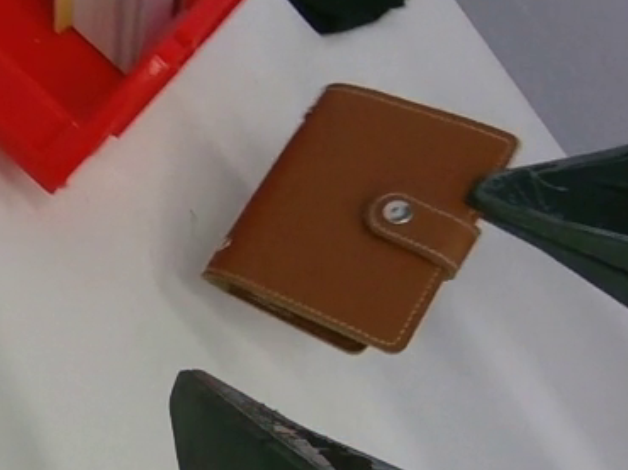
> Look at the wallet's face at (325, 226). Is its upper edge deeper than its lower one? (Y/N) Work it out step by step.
Normal (right, down, forward): [0.07, -0.41, -0.91]
Result: Y
